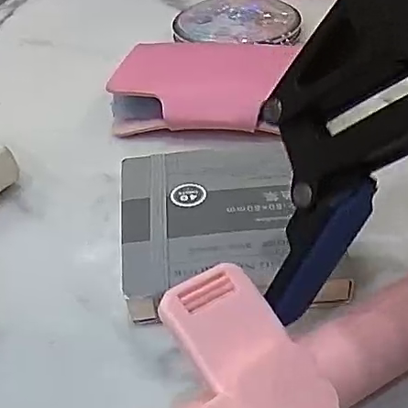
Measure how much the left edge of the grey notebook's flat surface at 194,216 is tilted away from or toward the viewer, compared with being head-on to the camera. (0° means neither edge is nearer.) away by 7°
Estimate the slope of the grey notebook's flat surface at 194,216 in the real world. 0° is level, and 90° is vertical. 2°
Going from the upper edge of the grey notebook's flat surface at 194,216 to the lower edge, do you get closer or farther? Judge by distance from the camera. closer
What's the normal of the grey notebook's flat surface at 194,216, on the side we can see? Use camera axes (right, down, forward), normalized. [-0.08, -0.74, -0.67]
